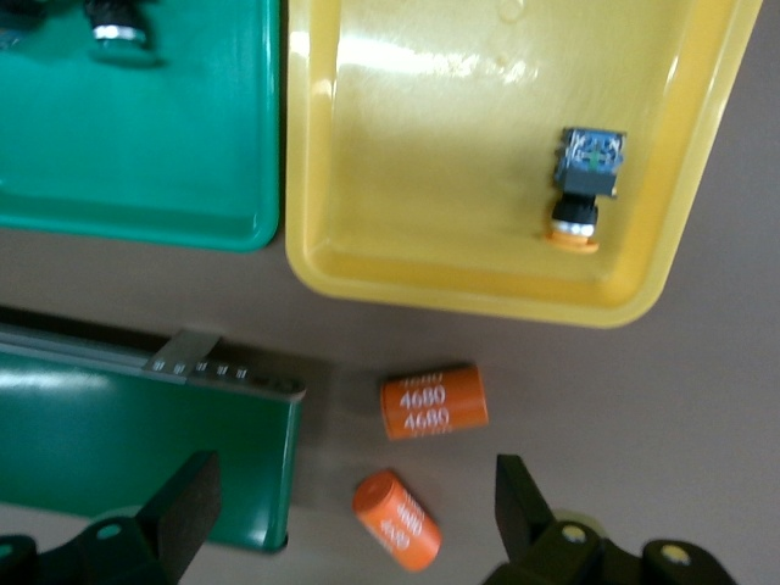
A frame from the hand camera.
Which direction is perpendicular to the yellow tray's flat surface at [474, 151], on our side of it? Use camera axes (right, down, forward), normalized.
x=-0.06, y=0.37, z=-0.93
